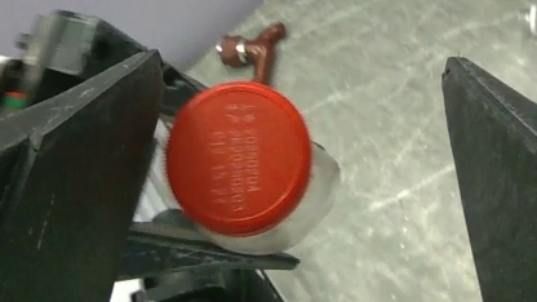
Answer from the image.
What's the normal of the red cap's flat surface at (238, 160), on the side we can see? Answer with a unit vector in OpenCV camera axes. x=-0.14, y=-0.11, z=-0.98
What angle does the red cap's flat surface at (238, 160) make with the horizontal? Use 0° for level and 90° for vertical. 22°.
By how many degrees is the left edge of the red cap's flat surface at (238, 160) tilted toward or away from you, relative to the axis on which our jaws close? Away by 3°.
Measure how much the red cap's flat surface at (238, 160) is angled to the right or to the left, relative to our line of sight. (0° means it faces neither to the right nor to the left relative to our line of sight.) Left by 11°.
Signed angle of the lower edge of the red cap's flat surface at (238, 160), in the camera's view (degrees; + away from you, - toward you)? -5
